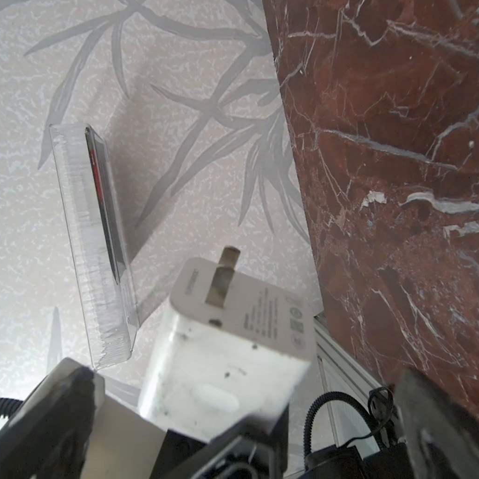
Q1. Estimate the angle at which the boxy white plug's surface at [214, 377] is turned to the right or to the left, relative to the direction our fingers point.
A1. 9 deg left

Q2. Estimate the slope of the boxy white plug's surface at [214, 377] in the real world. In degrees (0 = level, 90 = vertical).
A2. 67 deg

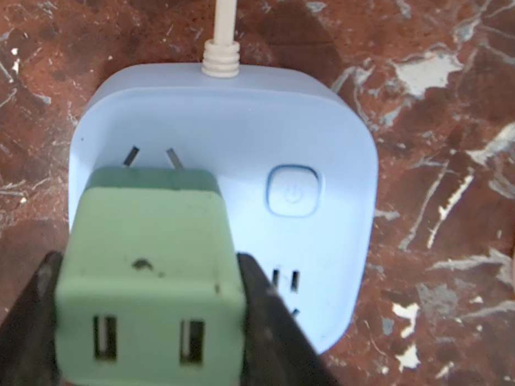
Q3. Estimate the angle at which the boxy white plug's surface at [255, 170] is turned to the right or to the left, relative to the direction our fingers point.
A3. 5 deg left

